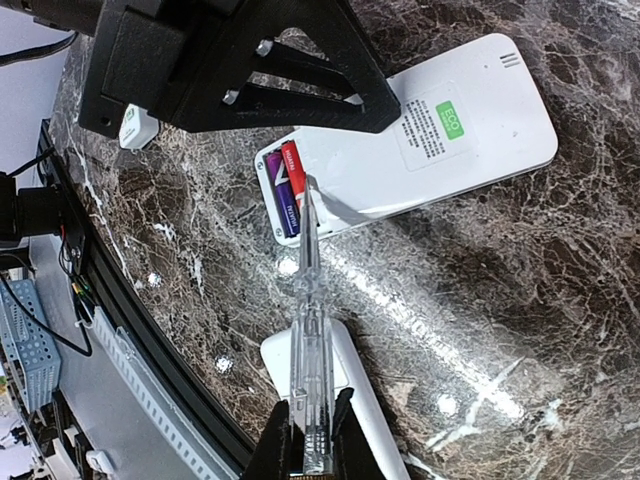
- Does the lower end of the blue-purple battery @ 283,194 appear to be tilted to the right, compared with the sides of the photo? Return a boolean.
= true
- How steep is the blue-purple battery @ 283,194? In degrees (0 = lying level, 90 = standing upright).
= 1°
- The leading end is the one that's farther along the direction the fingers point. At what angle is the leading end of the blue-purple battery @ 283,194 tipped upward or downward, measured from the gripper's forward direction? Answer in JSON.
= {"direction": "up", "degrees": 64}
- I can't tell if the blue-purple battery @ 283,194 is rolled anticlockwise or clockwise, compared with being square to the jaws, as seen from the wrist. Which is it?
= anticlockwise
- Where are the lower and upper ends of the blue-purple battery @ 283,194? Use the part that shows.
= 295,236 and 272,152
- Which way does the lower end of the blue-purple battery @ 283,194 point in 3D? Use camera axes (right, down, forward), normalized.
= (0.27, 0.96, -0.01)
